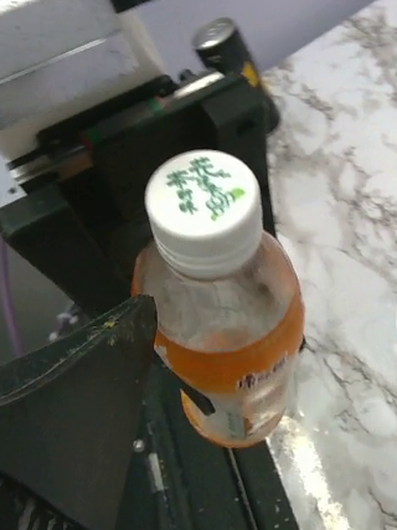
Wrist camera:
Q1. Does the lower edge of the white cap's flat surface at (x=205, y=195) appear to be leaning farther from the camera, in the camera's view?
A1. No.

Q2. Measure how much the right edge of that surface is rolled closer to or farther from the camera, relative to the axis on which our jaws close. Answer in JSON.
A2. {"direction": "farther", "degrees": 3}

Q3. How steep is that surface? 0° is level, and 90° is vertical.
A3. 25°.

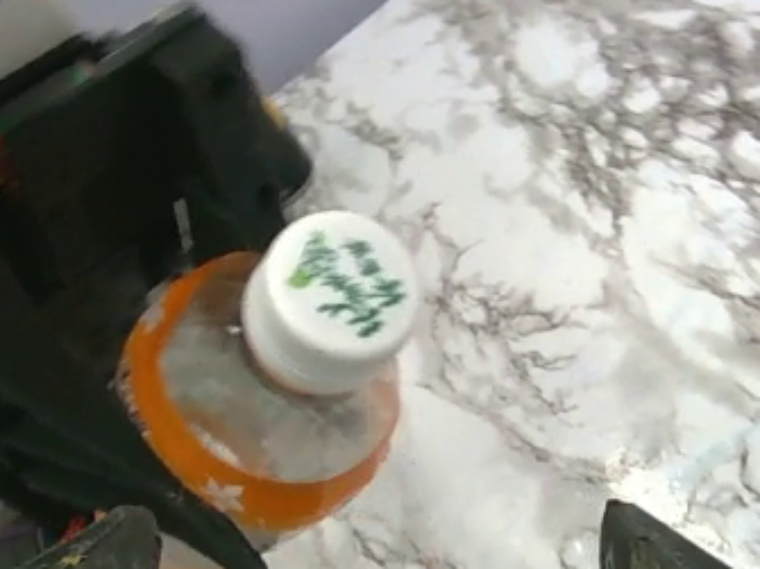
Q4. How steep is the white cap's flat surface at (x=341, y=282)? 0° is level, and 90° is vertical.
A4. 48°.

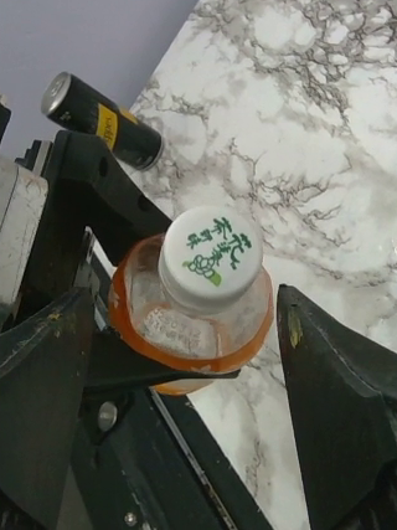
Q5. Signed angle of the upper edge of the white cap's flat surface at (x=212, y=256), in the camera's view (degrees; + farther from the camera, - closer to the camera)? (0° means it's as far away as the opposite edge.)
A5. 16

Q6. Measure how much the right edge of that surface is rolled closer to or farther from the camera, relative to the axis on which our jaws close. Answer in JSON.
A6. {"direction": "farther", "degrees": 4}

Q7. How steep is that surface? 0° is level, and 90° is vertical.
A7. 47°.

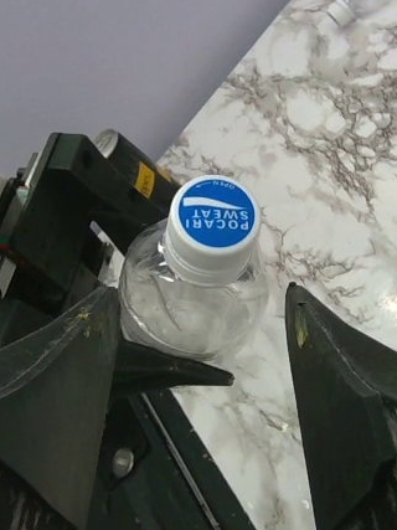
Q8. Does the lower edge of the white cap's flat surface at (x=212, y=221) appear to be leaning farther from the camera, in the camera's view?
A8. No.

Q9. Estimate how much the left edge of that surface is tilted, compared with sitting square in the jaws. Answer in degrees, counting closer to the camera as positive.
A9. 9

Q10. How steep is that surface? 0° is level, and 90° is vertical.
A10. 45°.

